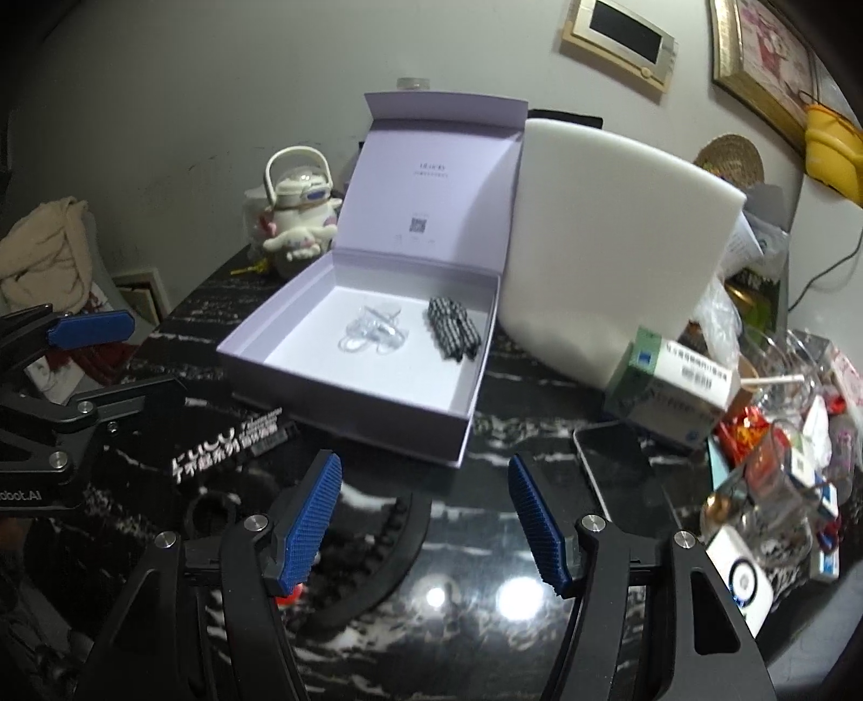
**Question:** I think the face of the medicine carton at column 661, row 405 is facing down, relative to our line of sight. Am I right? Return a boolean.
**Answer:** true

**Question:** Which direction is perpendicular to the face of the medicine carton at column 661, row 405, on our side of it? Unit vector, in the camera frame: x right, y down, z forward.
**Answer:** x=-0.47, y=0.54, z=-0.70

